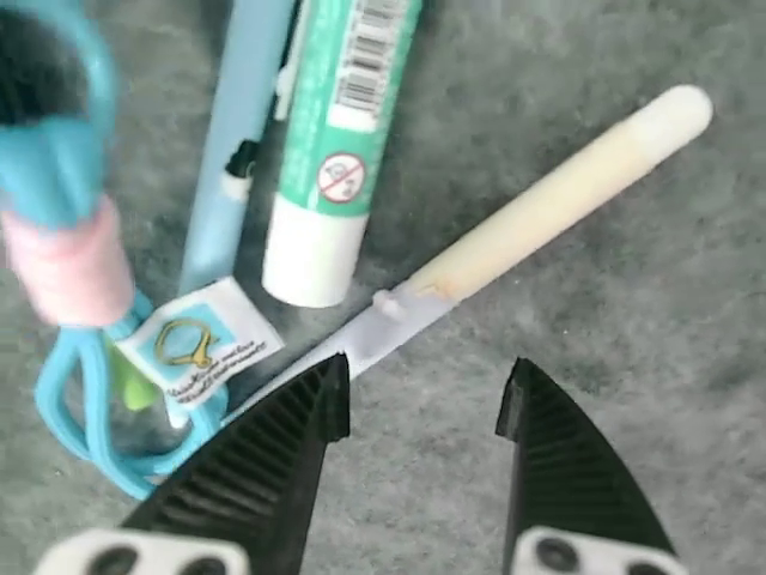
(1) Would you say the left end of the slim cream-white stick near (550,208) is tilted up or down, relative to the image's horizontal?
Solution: Down.
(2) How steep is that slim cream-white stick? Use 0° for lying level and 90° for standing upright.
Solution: 1 degree.
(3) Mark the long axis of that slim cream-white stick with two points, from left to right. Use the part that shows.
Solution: (421,302) and (706,94)
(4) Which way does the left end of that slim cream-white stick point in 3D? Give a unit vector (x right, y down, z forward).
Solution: [-0.75, 0.57, 0.32]
